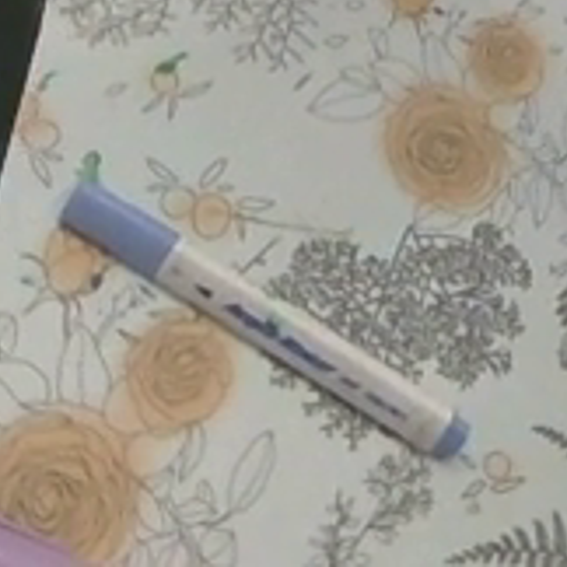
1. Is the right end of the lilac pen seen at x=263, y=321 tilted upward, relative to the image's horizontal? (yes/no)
No.
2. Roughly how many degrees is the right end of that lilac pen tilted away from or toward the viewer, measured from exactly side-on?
Away by 5°.
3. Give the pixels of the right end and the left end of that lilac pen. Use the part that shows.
x=463, y=447 and x=69, y=196
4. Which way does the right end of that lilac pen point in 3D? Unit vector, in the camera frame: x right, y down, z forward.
x=0.85, y=0.52, z=0.08
